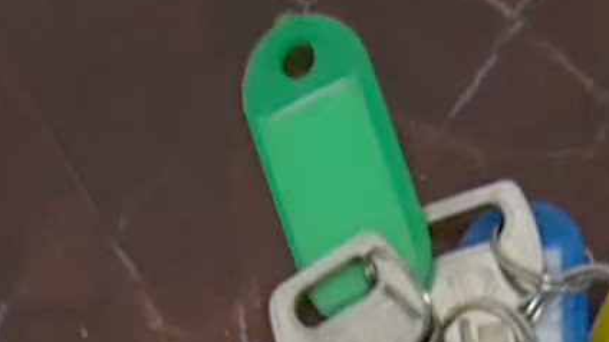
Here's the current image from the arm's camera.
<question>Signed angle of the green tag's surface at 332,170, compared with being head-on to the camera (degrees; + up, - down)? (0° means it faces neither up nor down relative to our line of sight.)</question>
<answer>28</answer>
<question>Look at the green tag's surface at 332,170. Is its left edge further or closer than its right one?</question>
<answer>Further.</answer>
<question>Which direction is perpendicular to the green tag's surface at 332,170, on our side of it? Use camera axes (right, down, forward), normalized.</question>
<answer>(-0.29, -0.46, -0.84)</answer>
